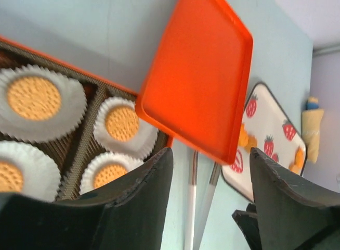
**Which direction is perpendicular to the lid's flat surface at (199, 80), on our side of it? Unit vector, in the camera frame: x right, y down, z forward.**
x=0.57, y=-0.12, z=-0.82

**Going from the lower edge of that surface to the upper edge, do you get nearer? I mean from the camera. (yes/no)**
no

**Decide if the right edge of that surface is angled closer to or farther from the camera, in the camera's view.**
farther

